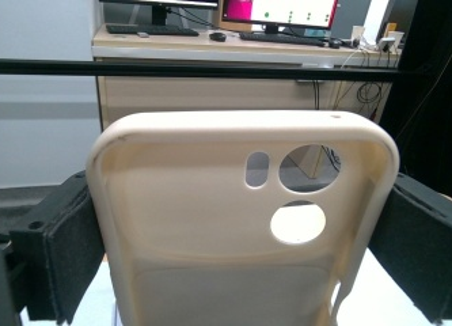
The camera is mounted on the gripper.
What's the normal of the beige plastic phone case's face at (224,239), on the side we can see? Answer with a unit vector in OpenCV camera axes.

[0.14, 0.39, -0.91]

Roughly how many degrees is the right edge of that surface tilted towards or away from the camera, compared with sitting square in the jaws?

5° away from the camera

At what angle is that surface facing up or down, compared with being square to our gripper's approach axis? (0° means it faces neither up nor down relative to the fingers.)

4° down

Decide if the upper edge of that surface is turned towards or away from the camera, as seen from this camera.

towards the camera

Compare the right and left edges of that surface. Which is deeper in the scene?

the right edge

